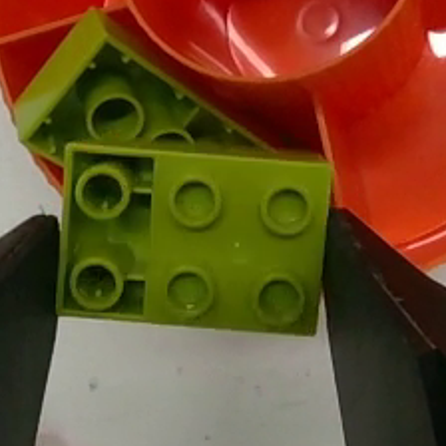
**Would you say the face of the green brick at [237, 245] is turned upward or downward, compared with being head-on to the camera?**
Down

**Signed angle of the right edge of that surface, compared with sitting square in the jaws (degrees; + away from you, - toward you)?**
2

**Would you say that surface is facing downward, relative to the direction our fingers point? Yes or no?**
No

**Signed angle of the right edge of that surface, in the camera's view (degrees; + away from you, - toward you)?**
3

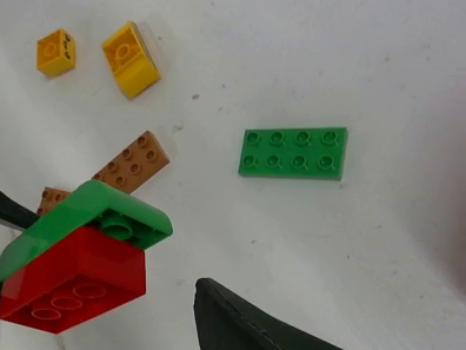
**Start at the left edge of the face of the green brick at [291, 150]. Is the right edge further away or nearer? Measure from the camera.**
Nearer

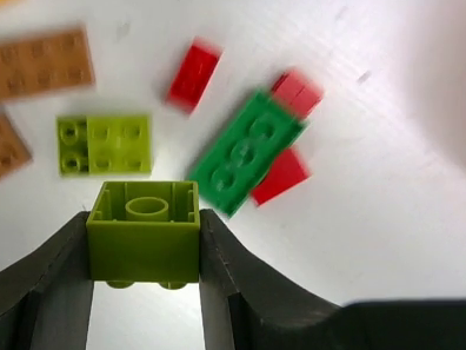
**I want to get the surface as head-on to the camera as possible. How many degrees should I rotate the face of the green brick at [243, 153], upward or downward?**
Turn it 6 degrees up

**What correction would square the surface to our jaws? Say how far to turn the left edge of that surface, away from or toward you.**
Turn it 10 degrees toward me

